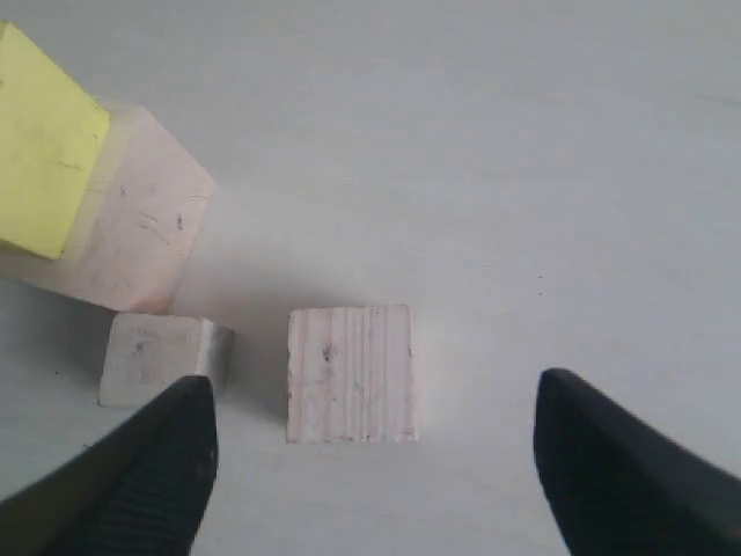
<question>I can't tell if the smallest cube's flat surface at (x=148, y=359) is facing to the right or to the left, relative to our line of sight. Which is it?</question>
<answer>left</answer>
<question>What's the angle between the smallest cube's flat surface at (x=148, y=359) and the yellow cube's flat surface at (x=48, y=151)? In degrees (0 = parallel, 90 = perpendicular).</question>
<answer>90 degrees</answer>
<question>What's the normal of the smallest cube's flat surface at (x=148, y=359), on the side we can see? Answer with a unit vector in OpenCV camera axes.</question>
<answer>(-0.09, -0.23, -0.97)</answer>
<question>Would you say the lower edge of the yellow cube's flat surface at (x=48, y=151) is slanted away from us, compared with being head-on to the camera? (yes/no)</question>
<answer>yes</answer>
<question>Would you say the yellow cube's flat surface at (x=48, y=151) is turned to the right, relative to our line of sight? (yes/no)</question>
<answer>yes</answer>
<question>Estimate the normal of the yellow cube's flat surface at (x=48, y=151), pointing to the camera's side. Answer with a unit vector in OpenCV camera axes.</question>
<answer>(0.97, 0.22, -0.15)</answer>
